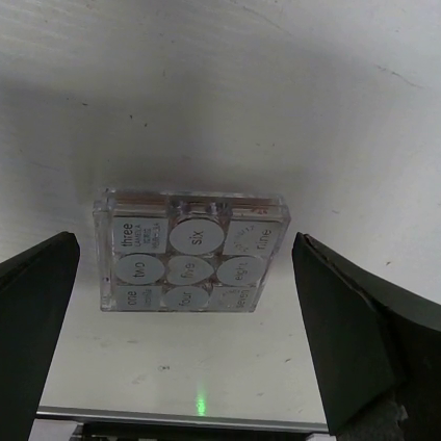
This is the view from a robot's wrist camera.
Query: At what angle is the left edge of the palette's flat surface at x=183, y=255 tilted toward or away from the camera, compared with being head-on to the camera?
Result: 2 degrees toward
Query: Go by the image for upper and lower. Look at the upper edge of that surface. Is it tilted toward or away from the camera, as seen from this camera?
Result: toward
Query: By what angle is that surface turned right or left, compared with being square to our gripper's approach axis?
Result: 3 degrees right
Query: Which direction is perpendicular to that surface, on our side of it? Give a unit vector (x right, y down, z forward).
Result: (0.09, 0.71, -0.69)
